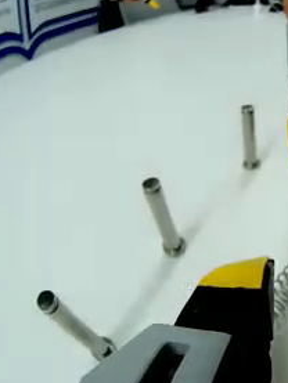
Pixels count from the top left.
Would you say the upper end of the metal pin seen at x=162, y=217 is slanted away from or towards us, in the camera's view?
Towards
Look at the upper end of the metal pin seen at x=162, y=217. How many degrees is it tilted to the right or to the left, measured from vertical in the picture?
Left by 21 degrees
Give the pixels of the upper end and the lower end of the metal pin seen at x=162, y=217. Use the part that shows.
x=148, y=178 and x=178, y=255
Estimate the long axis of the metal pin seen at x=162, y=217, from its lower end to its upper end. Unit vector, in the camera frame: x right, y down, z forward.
[-0.27, -0.74, -0.61]
